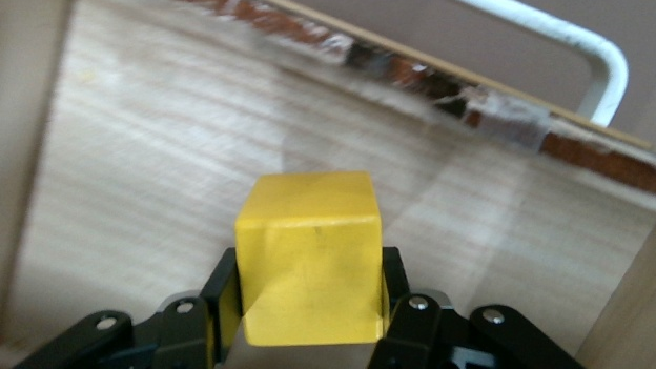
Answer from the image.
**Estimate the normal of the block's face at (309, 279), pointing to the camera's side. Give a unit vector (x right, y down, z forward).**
x=-0.03, y=0.30, z=-0.95

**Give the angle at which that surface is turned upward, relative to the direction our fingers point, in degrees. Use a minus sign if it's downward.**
-2

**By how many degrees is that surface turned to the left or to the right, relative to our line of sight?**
To the left by 4 degrees

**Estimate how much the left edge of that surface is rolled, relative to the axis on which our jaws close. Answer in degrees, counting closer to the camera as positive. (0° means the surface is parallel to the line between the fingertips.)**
-1

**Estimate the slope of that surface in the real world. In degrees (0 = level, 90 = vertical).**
4 degrees

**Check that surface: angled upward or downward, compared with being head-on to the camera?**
Downward

